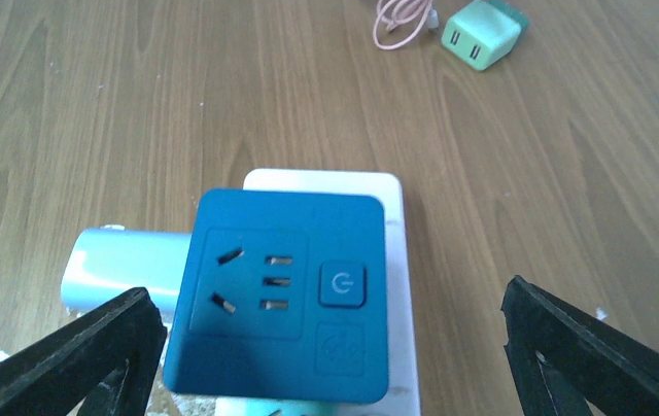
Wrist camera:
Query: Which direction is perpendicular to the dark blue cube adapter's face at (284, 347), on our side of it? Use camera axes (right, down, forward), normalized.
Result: [0.03, -0.41, -0.91]
